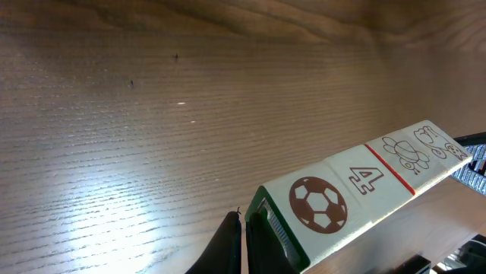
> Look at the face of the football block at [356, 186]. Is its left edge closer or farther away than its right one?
closer
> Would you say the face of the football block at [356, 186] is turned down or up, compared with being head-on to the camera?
up
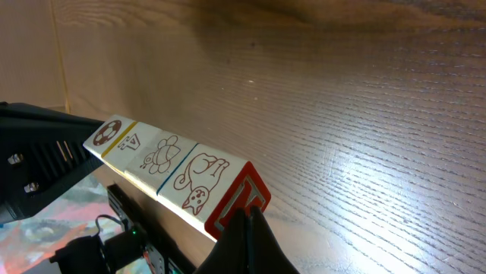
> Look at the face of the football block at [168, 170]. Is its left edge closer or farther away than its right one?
farther away
